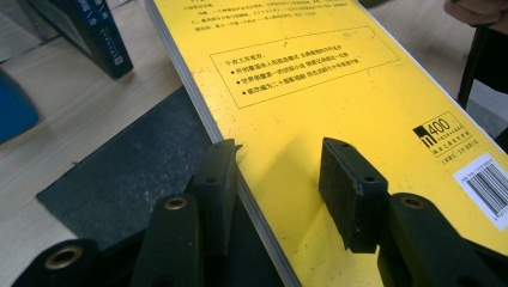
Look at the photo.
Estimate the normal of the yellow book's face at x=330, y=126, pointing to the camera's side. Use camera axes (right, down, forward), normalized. [0.24, -0.41, -0.88]
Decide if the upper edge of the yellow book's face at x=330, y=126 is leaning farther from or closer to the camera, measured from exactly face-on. farther from the camera
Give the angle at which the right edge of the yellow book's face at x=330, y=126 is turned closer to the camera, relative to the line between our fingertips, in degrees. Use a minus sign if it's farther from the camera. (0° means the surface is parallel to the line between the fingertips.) -14
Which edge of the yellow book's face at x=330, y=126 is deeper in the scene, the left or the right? the right edge
